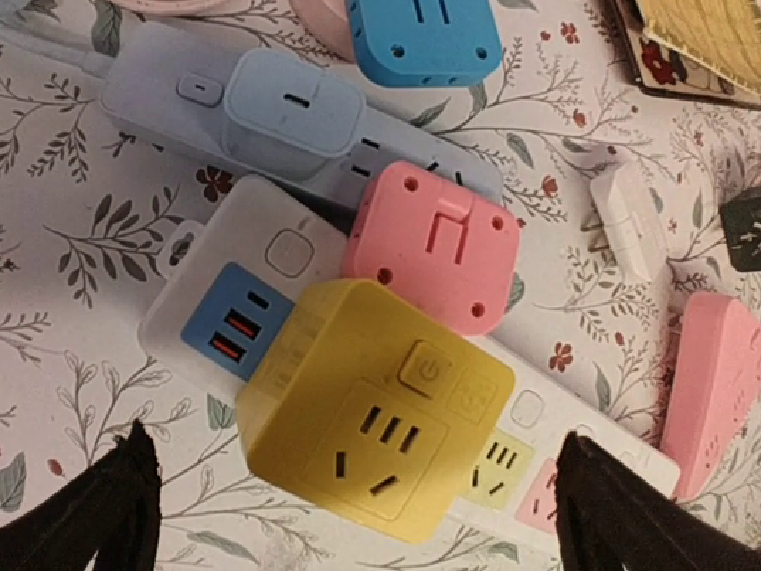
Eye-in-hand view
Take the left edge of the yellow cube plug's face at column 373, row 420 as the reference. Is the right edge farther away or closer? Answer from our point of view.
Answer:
farther away
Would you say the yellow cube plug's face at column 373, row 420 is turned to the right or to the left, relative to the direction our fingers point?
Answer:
right
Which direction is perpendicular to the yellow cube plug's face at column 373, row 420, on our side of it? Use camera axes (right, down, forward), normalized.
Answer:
x=0.33, y=-0.02, z=-0.95
